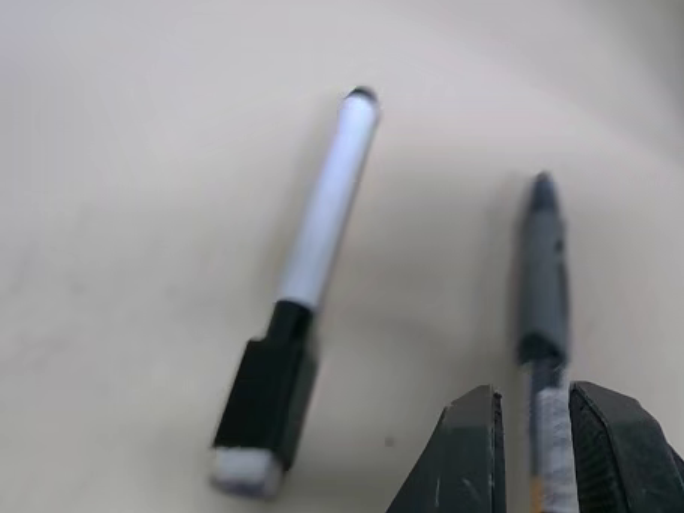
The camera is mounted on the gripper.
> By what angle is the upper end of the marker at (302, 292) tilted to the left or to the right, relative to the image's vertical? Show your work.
Ends: upper (368, 89); lower (237, 494)
Result: Right by 18 degrees.
